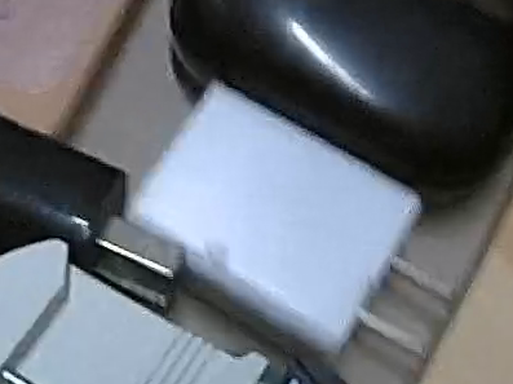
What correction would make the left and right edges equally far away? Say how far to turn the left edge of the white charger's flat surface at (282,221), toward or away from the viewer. Turn it 4° away from the viewer.
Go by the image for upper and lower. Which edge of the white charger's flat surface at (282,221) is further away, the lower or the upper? The upper edge.
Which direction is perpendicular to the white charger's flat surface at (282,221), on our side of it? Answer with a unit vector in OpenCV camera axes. (0.04, -0.31, -0.95)
